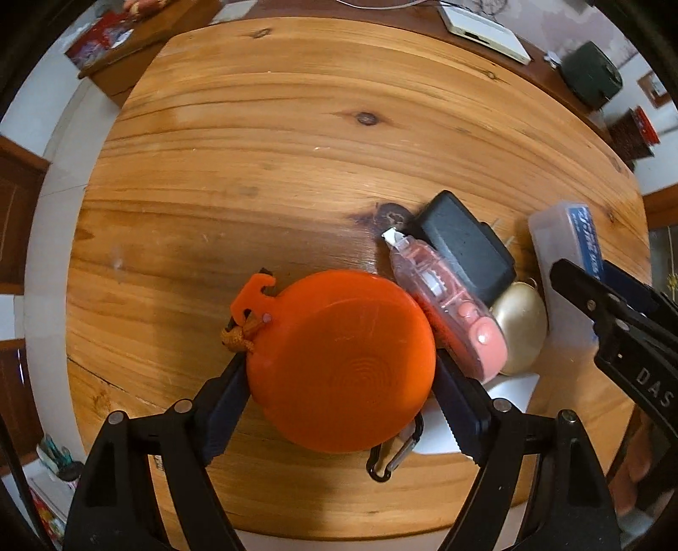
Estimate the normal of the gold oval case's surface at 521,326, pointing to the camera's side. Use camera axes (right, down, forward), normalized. (0.05, -0.07, -1.00)
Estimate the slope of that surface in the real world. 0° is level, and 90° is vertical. 1°
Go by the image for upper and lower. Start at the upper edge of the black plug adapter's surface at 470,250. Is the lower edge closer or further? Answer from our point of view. closer
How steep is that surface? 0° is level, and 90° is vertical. 3°
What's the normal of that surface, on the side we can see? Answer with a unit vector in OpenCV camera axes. (0.01, -0.08, -1.00)
